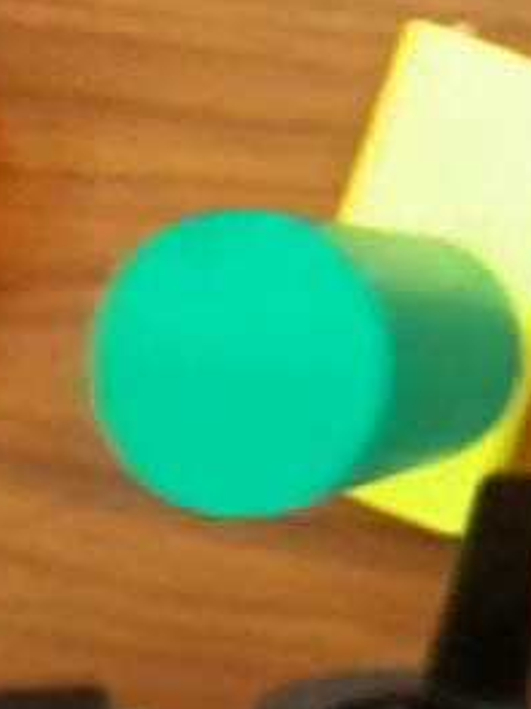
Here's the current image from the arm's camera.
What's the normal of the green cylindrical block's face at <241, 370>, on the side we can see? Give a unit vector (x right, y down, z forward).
(-0.36, -0.06, -0.93)

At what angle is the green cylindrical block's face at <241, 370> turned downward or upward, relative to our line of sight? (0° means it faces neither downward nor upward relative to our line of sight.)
3 deg up.

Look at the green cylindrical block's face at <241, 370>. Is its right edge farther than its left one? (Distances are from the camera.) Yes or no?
No.

